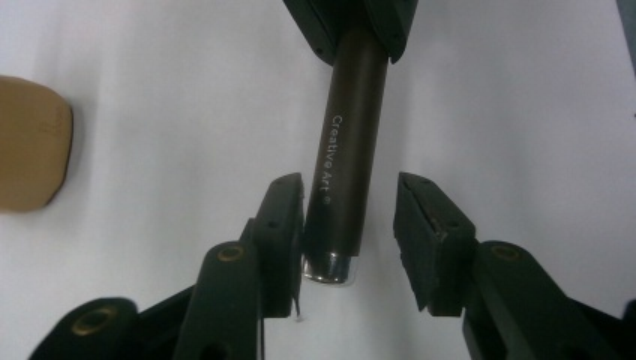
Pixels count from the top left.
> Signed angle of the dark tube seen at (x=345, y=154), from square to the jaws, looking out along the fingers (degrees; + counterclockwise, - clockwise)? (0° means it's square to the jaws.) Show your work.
Ends: upper (x=369, y=18); lower (x=322, y=282)
Axis, lower to upper (right, down, forward): (0.18, -0.97, 0.14)
Fingers: (0.00, -0.30, 0.95)
Result: -12
